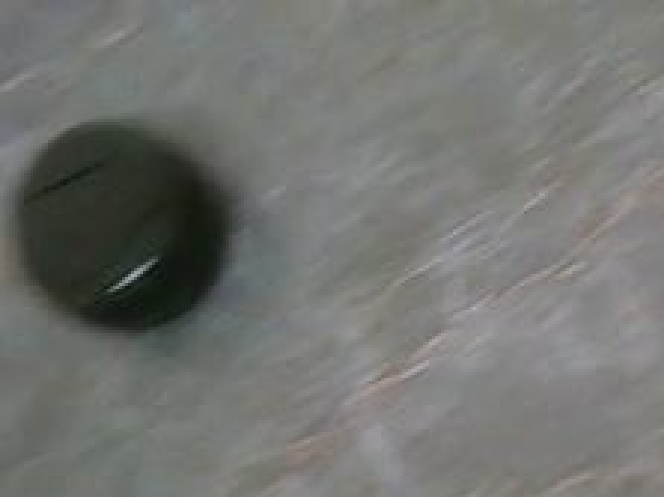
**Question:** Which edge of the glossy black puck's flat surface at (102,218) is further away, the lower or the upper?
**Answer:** the upper edge

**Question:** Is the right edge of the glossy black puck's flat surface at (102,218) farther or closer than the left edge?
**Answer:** closer

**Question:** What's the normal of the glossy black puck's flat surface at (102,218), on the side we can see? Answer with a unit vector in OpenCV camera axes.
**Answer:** [-0.61, -0.37, -0.71]

